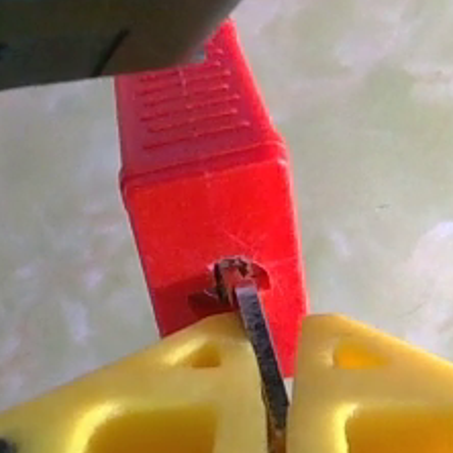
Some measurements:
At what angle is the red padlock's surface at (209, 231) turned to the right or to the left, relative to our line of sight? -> 6 deg right
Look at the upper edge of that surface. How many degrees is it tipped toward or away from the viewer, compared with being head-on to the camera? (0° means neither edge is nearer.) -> 35 deg toward
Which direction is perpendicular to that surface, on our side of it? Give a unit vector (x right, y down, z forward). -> (0.11, 0.57, -0.81)
